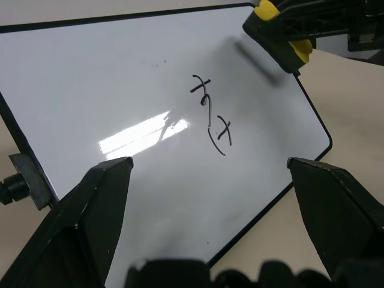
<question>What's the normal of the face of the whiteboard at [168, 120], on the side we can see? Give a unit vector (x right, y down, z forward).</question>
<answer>x=0.47, y=-0.29, z=-0.84</answer>
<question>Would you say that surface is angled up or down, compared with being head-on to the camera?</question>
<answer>Up.</answer>
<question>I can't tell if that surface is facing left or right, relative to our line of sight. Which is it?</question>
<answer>Right.</answer>
